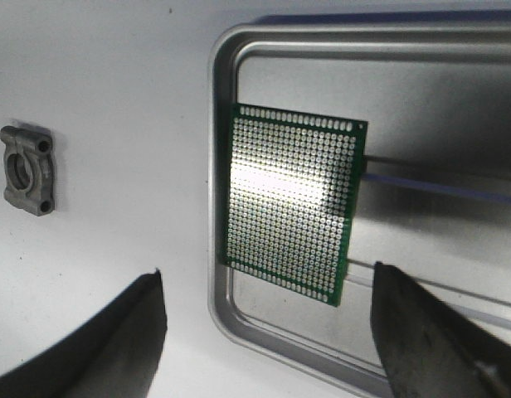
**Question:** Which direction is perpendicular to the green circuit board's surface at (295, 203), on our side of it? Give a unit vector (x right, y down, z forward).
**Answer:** x=-0.51, y=0.26, z=-0.82

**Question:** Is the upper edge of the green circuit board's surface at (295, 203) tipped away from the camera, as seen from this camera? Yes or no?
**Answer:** no

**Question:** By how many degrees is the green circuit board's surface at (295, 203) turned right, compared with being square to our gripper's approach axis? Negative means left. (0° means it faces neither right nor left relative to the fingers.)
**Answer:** -30

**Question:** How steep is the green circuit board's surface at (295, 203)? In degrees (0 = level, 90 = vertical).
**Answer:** 1°

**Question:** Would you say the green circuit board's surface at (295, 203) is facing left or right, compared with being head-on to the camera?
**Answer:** left

